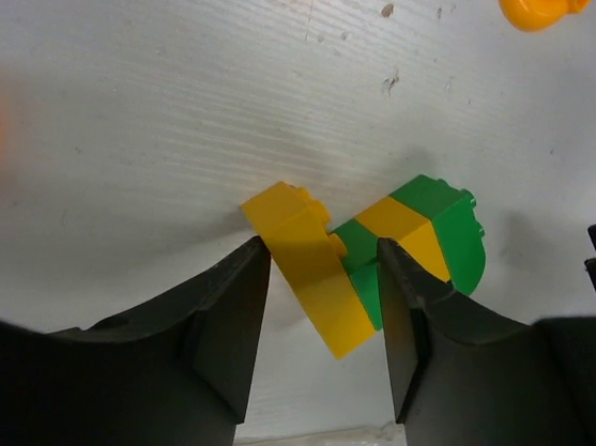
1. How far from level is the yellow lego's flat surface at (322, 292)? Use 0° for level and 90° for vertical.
5 deg
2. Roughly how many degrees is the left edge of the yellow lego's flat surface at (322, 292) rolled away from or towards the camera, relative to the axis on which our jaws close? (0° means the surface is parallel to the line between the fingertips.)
towards by 22 deg
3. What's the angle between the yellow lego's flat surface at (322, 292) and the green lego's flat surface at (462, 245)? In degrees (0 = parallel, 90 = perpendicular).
4 deg
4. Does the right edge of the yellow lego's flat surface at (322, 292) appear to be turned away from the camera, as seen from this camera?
yep
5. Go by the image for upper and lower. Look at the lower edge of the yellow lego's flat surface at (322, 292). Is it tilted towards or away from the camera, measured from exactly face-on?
away
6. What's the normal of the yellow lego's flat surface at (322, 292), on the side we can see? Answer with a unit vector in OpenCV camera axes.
[0.28, 0.32, -0.91]
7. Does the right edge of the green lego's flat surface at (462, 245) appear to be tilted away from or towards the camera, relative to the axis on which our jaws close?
away
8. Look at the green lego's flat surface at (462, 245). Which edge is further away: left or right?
right
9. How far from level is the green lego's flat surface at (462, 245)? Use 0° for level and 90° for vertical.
2 deg
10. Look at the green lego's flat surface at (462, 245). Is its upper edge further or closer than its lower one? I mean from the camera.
closer
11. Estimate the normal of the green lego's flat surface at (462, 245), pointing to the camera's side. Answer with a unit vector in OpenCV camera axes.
[0.34, 0.34, -0.88]
